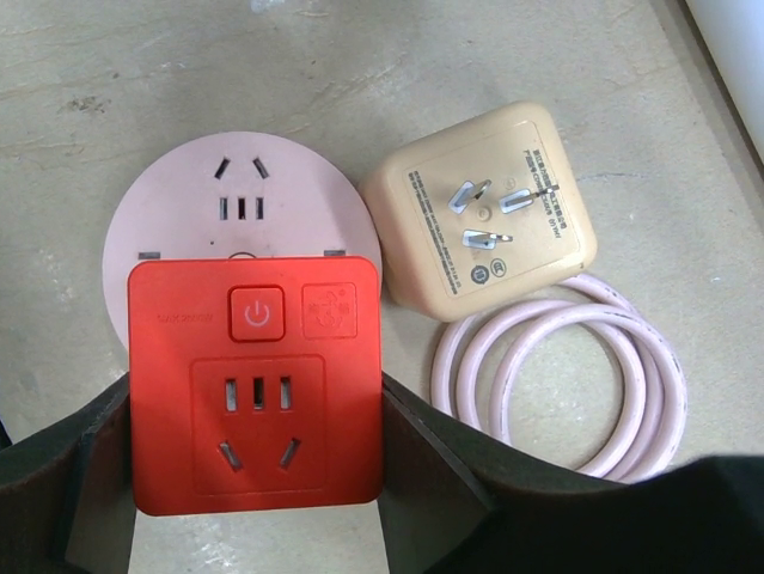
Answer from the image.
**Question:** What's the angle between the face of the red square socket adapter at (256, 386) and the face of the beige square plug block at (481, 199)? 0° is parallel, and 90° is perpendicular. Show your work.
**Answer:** Normal (right, down, forward): [0.25, -0.17, -0.95]
Other normal: [0.17, 0.03, -0.99]
Result: 13°

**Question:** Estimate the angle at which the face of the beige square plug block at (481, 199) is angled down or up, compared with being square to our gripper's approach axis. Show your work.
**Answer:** Normal (right, down, forward): [0.17, 0.03, -0.99]
Fingers: [-0.15, -0.72, 0.68]
Result: up by 44°

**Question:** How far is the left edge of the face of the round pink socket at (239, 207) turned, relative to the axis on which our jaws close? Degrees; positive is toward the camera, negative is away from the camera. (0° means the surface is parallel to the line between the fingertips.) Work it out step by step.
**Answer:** Normal (right, down, forward): [0.24, -0.01, -0.97]
Line between the fingertips: [0.98, 0.00, 0.22]
Result: 1

